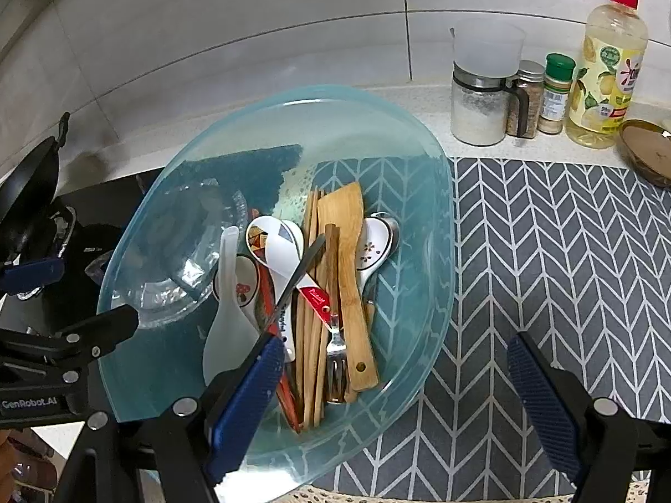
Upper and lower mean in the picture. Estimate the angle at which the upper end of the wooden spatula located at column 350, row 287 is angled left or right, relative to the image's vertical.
Left by 6°
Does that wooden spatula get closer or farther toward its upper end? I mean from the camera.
Farther
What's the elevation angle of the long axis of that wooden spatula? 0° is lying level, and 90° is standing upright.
4°
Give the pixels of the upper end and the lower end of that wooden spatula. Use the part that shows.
column 340, row 183 and column 363, row 390
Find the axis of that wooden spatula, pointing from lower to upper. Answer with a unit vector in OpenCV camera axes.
(-0.06, -0.83, 0.55)
